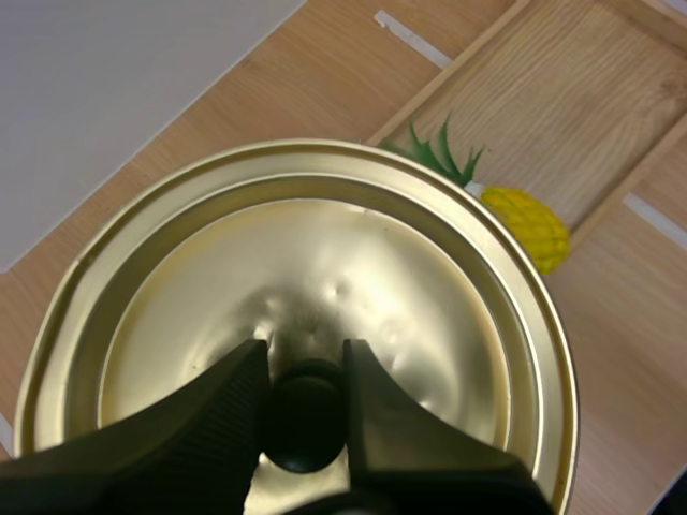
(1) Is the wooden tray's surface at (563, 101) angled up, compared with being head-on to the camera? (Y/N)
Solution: Y
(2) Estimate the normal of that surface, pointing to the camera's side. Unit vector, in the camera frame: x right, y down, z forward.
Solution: [-0.10, -0.22, -0.97]
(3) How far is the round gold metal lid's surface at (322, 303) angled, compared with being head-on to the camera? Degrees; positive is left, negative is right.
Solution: 4
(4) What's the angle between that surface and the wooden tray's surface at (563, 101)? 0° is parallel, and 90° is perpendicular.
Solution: 11°
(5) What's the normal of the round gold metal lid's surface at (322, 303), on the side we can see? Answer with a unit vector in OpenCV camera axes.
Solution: [-0.03, -0.05, -1.00]
